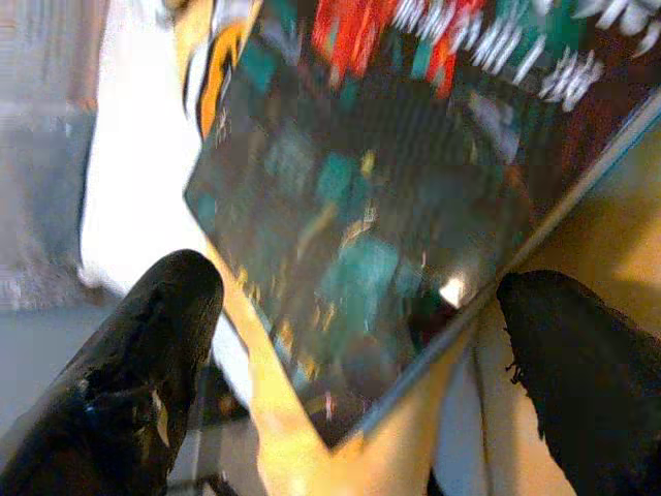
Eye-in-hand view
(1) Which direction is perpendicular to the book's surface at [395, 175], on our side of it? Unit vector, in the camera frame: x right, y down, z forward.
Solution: x=-0.75, y=0.04, z=-0.66
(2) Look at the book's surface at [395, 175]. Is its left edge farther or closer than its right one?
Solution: farther
